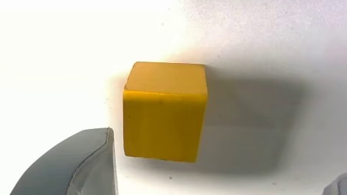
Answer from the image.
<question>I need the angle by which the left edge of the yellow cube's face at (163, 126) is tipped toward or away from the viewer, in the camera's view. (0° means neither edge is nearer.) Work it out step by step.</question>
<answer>Normal (right, down, forward): [-0.04, 0.43, -0.90]
Result: 5 degrees away</answer>
